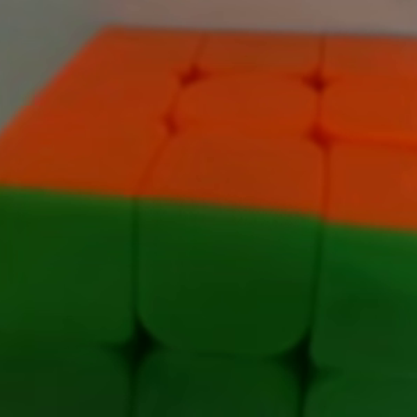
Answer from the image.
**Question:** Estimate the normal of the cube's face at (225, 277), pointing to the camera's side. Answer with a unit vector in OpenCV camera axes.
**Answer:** [-0.18, 0.48, -0.86]

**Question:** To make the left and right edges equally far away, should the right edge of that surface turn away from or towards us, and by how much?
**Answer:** turn it away from us by 11°

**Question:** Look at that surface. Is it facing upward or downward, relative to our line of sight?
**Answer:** down

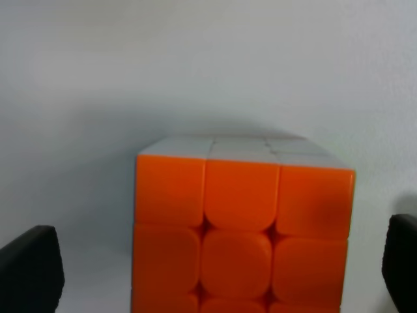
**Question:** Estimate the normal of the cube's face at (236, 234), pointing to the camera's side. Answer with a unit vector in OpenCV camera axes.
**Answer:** [-0.05, 0.13, -0.99]

